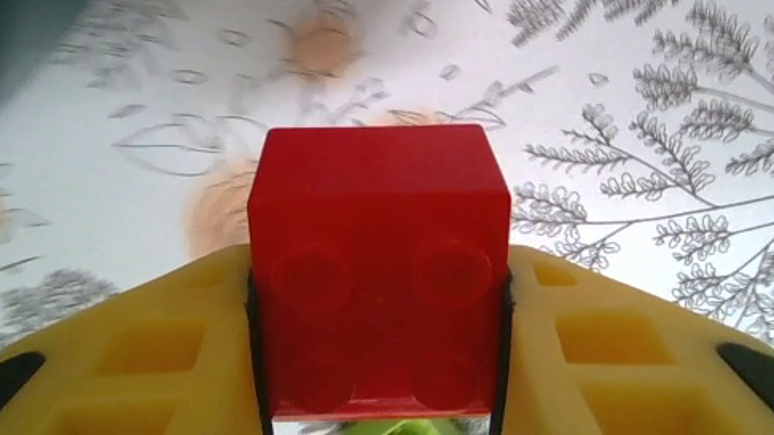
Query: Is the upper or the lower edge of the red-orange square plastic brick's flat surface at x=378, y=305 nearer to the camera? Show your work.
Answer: Normal (right, down, forward): x=0.04, y=0.46, z=-0.89
Result: Upper
